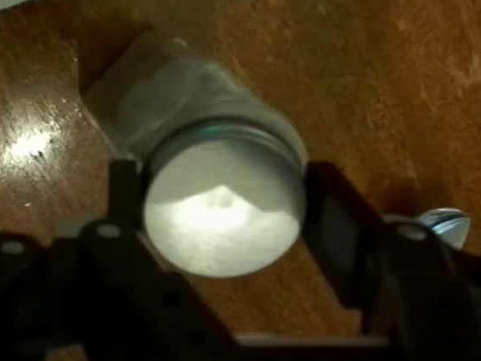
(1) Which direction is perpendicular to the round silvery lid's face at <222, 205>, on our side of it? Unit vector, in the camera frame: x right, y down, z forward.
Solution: [0.17, 0.42, -0.89]
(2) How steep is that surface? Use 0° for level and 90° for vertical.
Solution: 12°
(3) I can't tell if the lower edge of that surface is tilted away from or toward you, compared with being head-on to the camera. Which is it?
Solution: Away from me
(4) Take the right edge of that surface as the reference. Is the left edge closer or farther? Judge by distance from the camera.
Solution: Closer
